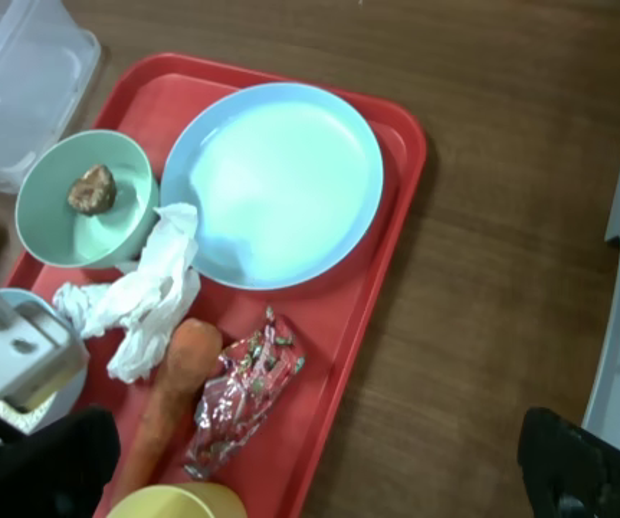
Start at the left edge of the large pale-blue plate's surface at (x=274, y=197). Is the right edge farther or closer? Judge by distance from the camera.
Closer
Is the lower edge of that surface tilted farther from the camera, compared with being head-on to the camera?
Nope
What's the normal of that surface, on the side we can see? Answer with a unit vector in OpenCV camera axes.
[-0.17, -0.29, -0.94]
